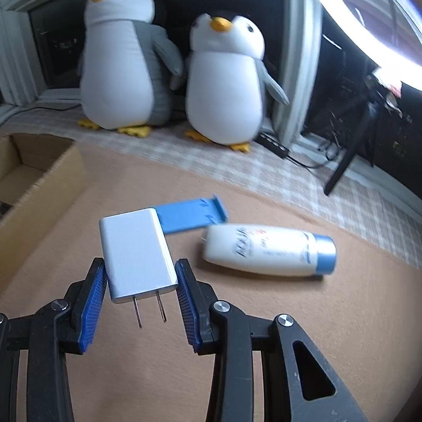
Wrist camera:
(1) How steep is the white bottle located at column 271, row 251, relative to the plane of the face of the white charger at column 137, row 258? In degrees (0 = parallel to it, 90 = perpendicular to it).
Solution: 7 degrees
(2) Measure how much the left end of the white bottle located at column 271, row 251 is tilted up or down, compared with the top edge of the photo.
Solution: up by 6 degrees
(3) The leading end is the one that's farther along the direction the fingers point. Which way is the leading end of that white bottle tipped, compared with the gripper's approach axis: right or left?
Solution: left
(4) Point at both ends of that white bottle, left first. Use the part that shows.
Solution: column 205, row 242 and column 336, row 257
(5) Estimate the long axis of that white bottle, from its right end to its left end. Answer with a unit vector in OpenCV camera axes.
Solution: (-0.99, -0.13, -0.05)
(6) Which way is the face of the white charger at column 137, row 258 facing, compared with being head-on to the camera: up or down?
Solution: up
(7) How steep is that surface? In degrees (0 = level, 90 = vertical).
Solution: 14 degrees
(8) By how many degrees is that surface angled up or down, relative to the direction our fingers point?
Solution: up by 42 degrees
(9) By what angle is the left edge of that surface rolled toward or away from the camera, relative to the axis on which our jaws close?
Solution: away from the camera by 3 degrees
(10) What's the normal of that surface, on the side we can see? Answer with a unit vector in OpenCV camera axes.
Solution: (0.23, -0.44, -0.87)
